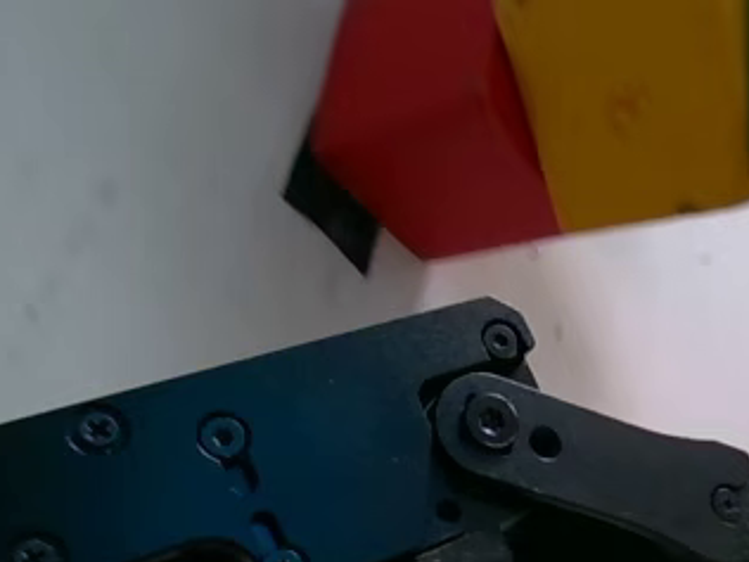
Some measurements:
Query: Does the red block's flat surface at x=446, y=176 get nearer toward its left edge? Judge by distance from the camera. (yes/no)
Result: No.
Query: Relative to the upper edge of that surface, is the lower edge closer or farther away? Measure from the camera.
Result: Farther away.
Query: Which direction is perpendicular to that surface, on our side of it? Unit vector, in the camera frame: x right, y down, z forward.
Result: x=-0.25, y=0.84, z=-0.48
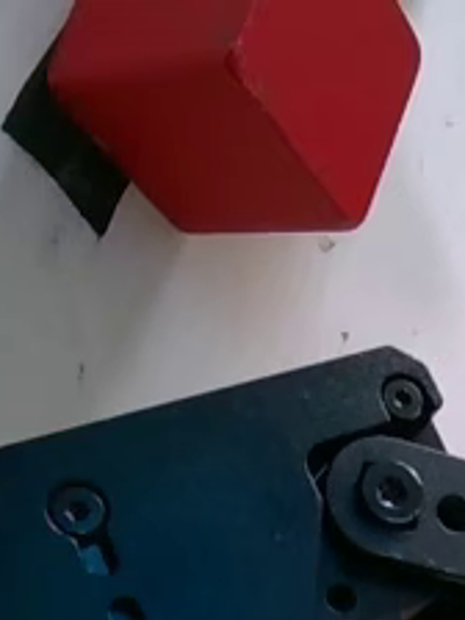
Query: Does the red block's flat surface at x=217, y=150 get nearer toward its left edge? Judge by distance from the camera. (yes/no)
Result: No.
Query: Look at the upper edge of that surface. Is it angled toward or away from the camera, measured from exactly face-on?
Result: Toward.
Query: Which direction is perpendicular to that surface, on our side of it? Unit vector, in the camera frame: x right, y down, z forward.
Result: x=-0.38, y=0.82, z=-0.44
